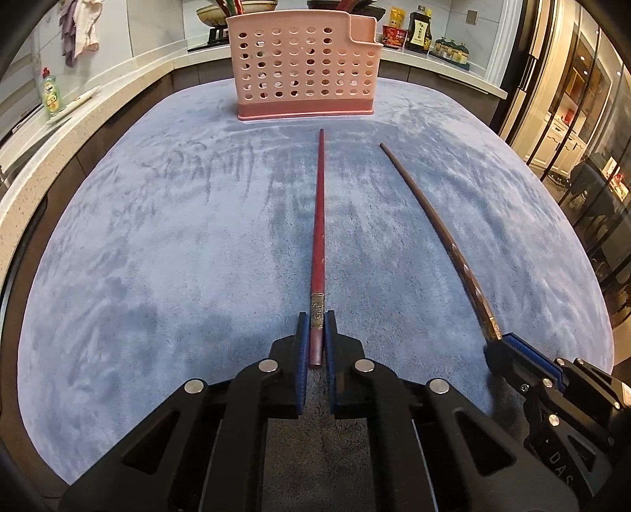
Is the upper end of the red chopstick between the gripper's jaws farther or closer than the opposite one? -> Farther.
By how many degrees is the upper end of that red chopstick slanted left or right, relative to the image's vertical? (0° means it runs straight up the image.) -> Right by 1°.
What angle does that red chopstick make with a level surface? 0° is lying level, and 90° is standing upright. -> 1°.
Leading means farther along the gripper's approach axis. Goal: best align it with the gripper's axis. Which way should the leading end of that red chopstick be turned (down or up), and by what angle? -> Turn it down by 39°.
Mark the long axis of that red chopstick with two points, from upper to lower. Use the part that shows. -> column 321, row 128 and column 315, row 368
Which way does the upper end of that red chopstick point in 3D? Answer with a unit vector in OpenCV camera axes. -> [0.03, -0.82, 0.58]
